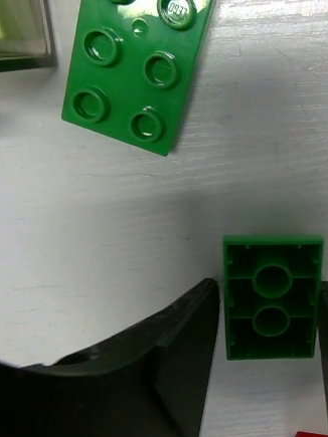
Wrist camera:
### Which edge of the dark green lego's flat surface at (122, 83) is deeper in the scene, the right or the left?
Left

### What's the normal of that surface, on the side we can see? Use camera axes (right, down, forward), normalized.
(-0.17, 0.41, -0.90)

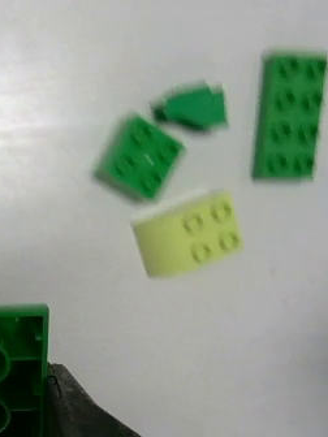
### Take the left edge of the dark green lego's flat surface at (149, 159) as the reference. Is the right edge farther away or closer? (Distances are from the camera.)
Farther away

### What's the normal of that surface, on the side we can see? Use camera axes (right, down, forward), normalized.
(0.42, 0.04, -0.91)

